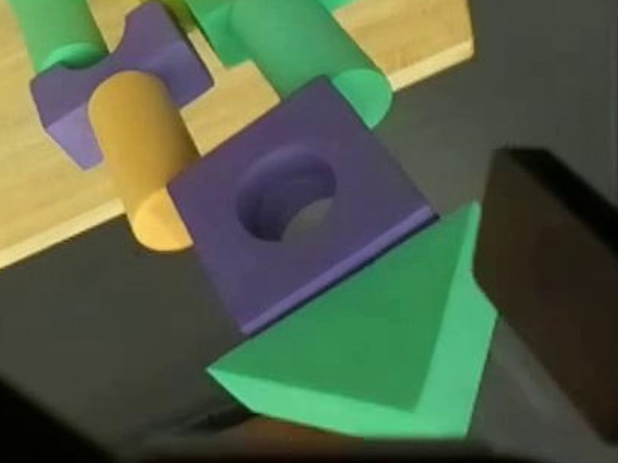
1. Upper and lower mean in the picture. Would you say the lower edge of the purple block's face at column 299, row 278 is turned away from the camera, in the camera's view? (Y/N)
N
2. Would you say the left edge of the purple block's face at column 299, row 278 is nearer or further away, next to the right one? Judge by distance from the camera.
further away
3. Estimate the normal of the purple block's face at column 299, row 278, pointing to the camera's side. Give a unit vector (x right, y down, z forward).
(-0.42, -0.44, -0.80)
